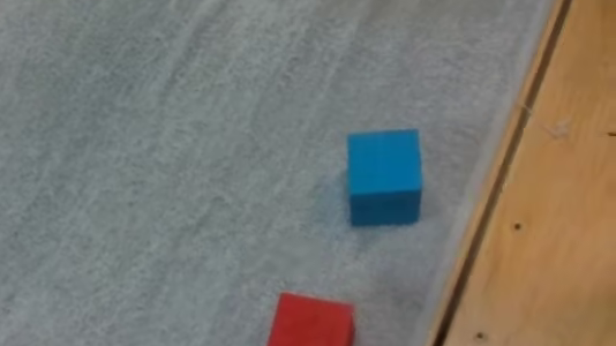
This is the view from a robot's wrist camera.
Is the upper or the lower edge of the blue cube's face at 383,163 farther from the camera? the upper edge
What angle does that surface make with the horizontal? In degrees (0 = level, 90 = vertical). 5°
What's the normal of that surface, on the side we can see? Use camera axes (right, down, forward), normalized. (-0.17, -0.45, -0.88)
